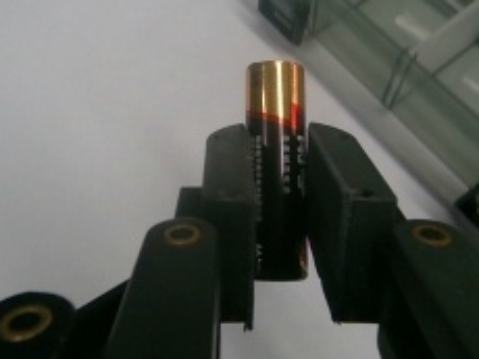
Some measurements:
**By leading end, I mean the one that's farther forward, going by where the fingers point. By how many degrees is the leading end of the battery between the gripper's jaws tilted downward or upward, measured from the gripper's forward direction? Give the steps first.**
Ends: upper (272, 62); lower (287, 280)
Axis, lower to upper (right, down, forward): (-0.05, -0.99, 0.09)
Fingers: (-0.01, -0.38, 0.92)
Result: 63 degrees up

